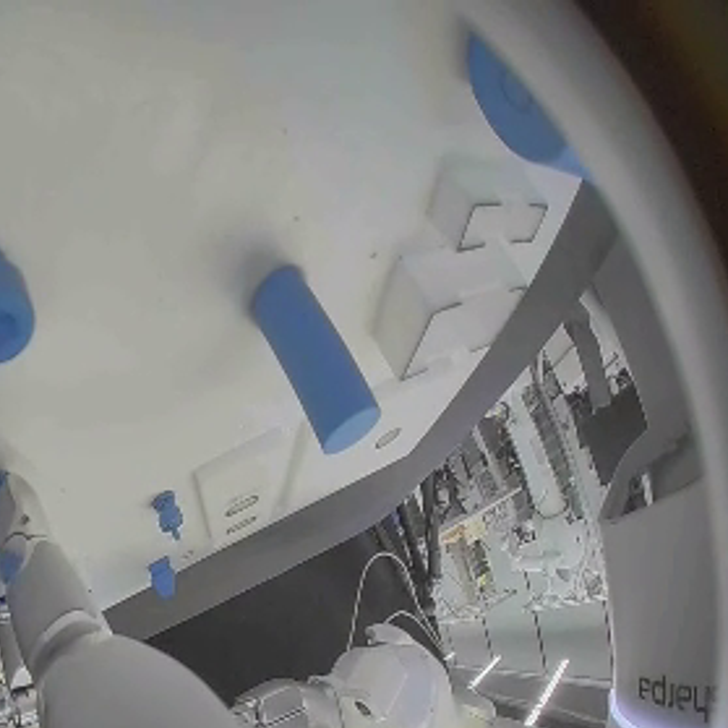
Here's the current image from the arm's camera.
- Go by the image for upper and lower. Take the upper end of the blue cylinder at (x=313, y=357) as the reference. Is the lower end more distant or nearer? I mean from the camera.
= nearer
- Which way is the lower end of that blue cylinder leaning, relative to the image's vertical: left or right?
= right
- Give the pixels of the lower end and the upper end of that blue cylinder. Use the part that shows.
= (x=354, y=443) and (x=265, y=276)
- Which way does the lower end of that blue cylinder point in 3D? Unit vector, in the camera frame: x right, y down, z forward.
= (0.51, 0.78, -0.36)
